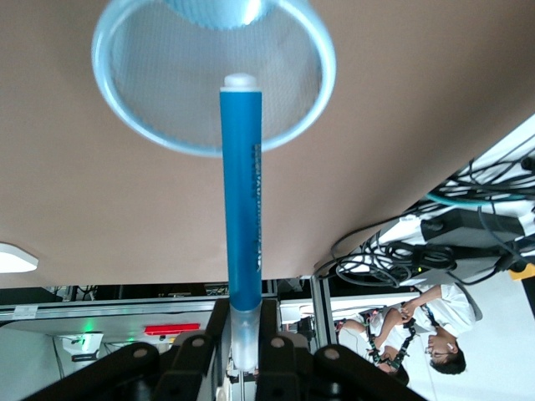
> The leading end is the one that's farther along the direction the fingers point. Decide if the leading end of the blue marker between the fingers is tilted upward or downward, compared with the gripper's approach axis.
Downward.
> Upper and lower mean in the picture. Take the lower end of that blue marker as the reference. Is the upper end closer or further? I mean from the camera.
Closer.
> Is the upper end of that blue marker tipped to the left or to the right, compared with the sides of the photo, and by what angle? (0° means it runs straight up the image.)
To the left by 1°.
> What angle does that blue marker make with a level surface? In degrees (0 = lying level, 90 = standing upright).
41°.
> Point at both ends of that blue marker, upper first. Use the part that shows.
(x=241, y=74) and (x=245, y=370)
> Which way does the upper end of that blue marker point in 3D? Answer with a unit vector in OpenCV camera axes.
x=0.02, y=-0.92, z=-0.39
